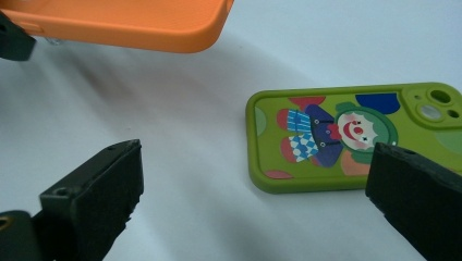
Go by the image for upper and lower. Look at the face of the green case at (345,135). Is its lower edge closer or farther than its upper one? closer
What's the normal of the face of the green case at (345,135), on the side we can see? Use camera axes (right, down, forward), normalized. (-0.09, -0.53, -0.84)
